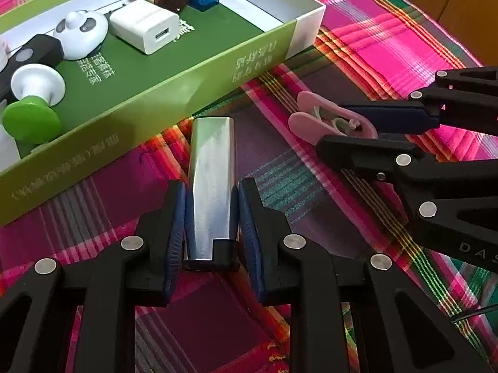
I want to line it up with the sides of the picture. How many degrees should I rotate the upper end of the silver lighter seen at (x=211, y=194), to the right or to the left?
Turn it left by 2 degrees.
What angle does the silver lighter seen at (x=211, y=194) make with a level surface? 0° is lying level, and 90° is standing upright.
3 degrees.
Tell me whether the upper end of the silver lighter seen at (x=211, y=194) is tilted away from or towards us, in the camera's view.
Away.
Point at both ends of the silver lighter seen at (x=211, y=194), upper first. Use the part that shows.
(x=214, y=116) and (x=208, y=270)
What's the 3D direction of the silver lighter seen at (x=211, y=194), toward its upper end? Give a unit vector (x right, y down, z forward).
[-0.03, -0.89, 0.45]
